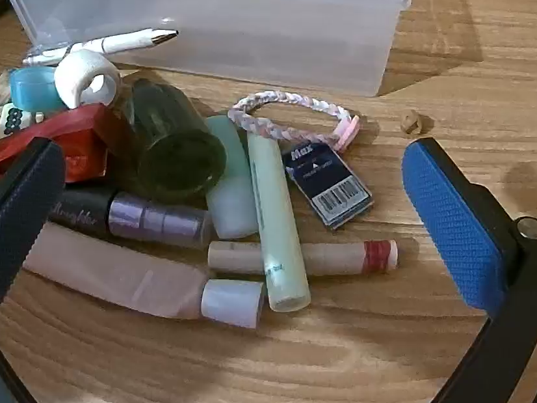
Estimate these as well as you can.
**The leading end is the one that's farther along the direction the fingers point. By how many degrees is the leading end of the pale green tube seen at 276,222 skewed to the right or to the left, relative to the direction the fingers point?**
3° to the left

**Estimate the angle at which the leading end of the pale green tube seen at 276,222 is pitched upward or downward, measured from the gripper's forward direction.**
11° upward

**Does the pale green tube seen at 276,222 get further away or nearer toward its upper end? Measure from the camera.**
further away

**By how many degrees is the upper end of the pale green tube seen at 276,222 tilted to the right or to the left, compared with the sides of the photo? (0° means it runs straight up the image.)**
10° to the left

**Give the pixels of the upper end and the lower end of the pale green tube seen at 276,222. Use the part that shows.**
261,132 and 291,311

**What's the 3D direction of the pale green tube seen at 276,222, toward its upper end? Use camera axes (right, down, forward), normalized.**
x=-0.12, y=-0.77, z=0.62

